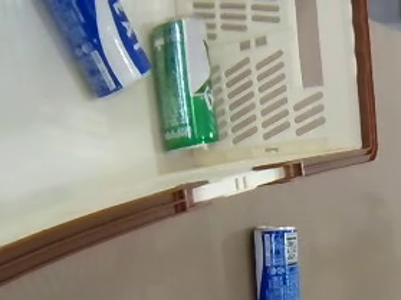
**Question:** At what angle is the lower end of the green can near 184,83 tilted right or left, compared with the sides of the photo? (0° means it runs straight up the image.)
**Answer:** 8 degrees right

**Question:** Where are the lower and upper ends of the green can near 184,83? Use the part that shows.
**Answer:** 195,147 and 176,19

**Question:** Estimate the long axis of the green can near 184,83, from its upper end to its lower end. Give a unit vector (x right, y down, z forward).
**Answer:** x=0.19, y=0.98, z=0.03

